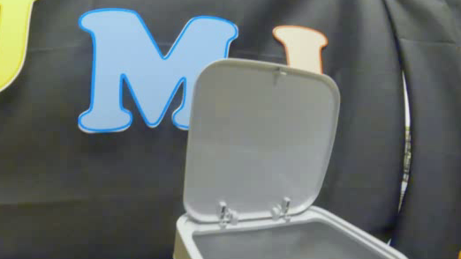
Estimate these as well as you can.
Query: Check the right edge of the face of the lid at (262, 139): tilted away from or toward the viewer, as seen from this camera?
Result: away
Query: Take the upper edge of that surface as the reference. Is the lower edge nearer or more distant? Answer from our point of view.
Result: more distant
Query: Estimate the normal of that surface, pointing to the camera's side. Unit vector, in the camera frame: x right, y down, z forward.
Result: (0.41, 0.22, -0.88)
